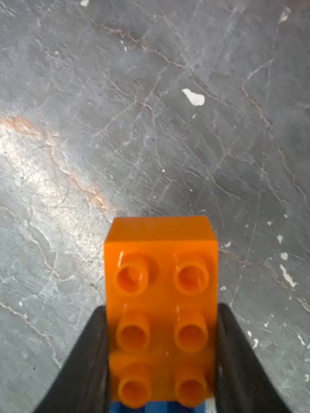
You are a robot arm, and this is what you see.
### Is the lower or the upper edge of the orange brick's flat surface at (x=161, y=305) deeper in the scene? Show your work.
Normal (right, down, forward): [-0.05, 0.21, -0.98]
Result: Lower

